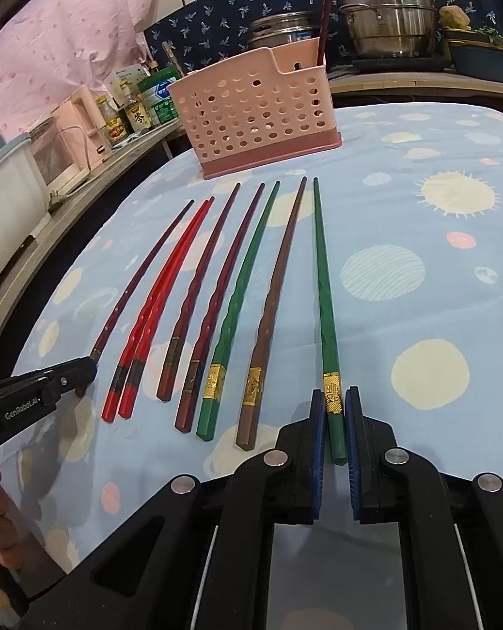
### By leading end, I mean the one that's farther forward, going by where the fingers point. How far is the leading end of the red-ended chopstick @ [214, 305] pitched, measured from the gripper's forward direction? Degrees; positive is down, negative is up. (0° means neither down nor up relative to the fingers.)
-39

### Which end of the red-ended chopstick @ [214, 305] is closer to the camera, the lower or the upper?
The lower end.

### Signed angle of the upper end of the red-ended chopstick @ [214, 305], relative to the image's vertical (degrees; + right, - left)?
18

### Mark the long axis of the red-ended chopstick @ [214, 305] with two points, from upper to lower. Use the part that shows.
[263, 183] and [181, 432]

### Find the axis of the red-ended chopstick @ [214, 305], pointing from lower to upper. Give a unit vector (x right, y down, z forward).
x=0.18, y=-0.79, z=0.59

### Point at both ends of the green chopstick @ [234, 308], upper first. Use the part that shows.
[278, 180] and [203, 440]

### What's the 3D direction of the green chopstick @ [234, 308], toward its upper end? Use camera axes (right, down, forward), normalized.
x=0.19, y=-0.78, z=0.59

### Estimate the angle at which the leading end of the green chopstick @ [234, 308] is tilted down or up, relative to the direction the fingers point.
Up by 39 degrees.

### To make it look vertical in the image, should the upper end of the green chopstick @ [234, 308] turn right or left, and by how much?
Turn it left by 16 degrees.

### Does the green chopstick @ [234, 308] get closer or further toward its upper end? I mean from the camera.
Further.

